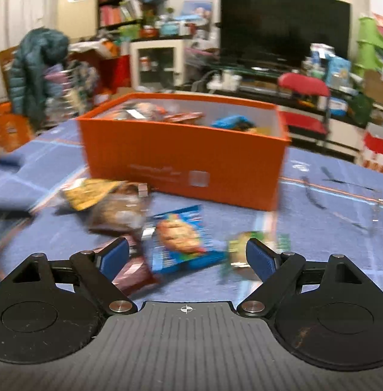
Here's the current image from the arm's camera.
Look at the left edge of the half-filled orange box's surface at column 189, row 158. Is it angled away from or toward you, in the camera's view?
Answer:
Away
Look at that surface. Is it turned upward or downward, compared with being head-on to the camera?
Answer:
Down
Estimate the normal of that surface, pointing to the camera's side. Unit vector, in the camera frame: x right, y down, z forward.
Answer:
(-0.26, 0.59, -0.76)
